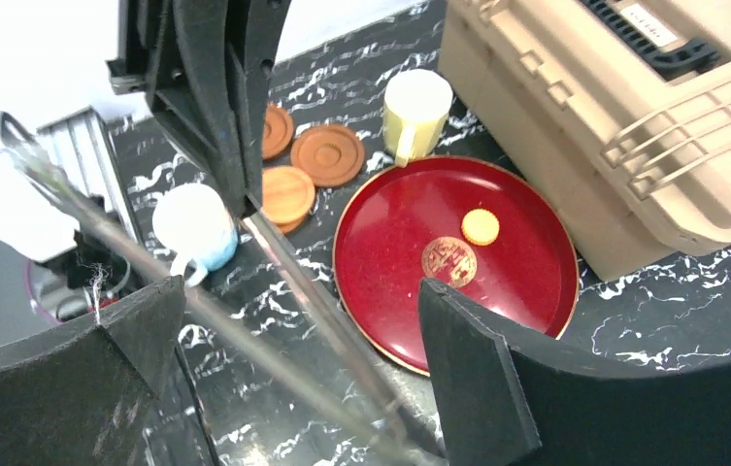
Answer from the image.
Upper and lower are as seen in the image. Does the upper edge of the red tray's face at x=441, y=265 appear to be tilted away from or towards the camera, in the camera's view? away from the camera
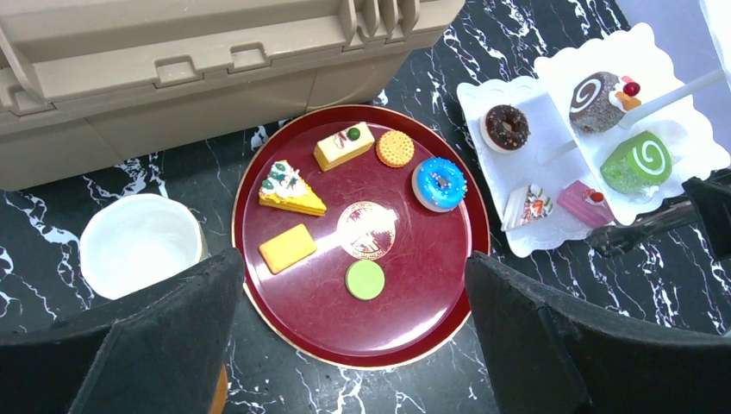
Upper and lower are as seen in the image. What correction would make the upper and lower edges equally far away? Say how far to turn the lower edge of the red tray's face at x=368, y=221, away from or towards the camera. turn it 12° away from the camera
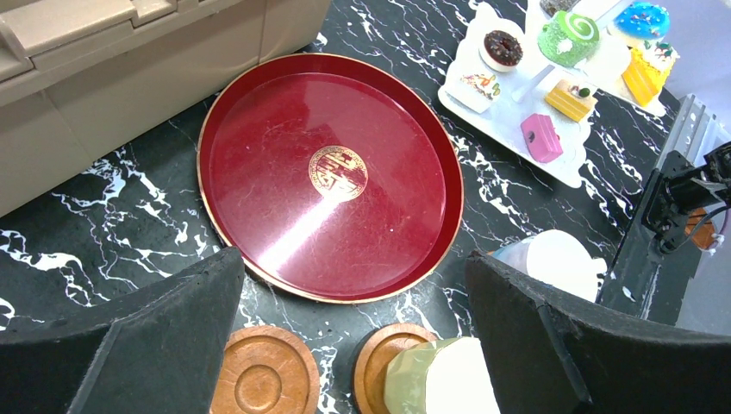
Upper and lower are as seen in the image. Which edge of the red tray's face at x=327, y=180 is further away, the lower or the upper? the upper edge
